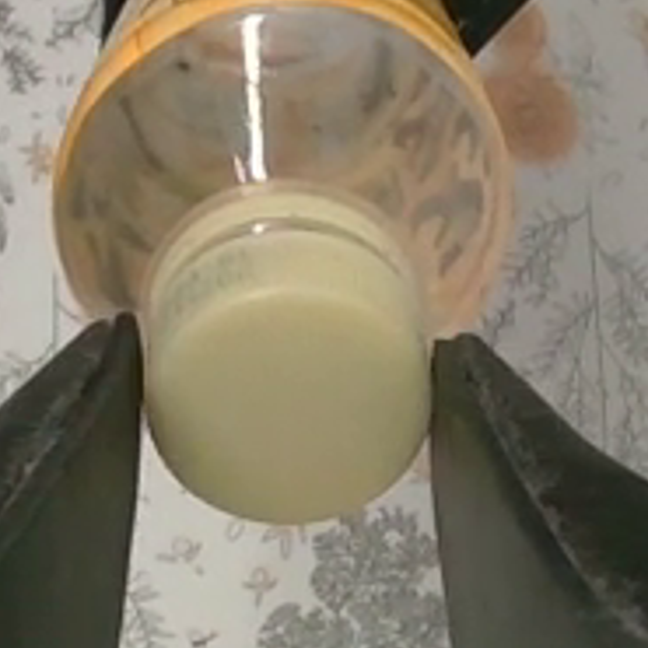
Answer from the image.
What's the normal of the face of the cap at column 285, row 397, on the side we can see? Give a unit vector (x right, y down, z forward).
[0.02, 0.47, -0.88]
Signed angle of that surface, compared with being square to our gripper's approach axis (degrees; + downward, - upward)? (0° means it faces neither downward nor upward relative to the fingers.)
-28
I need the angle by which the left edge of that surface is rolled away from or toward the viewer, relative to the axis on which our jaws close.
0 degrees
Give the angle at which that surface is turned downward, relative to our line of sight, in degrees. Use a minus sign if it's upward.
31
